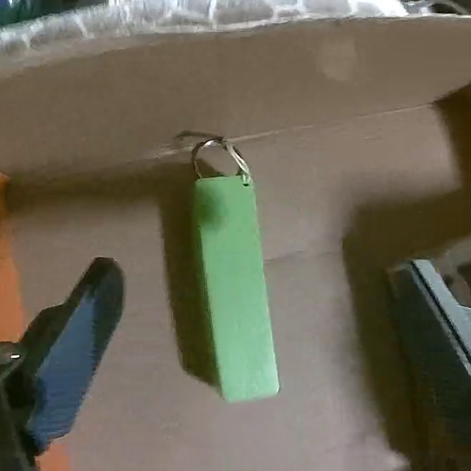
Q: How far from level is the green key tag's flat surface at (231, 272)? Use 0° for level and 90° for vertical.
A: 1 degree
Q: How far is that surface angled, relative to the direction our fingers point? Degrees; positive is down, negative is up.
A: -30
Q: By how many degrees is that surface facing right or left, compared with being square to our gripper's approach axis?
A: Right by 16 degrees
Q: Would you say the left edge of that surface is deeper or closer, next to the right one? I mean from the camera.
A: Closer
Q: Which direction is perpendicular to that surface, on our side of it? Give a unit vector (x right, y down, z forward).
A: x=0.20, y=-0.06, z=-0.98
